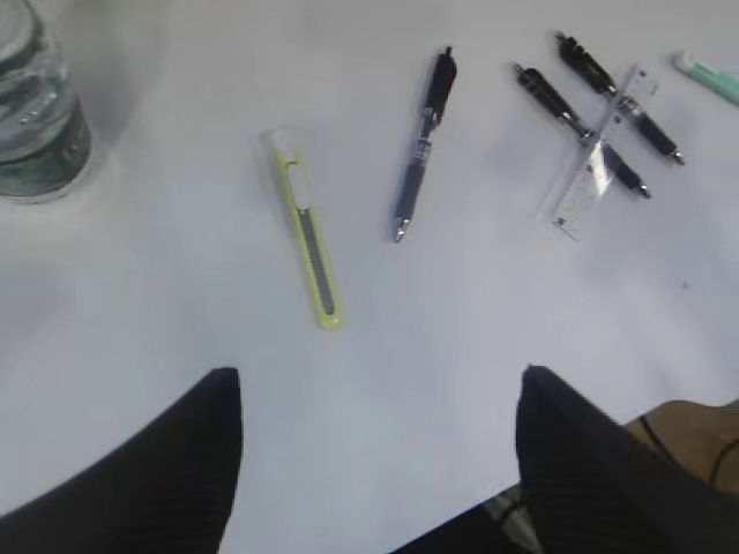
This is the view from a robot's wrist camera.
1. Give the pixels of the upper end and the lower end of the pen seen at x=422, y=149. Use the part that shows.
x=450, y=48 and x=395, y=242
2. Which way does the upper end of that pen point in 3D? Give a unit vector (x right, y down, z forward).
[0.27, -0.94, 0.22]
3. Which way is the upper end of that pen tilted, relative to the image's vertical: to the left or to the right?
right
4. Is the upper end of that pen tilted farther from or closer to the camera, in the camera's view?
farther
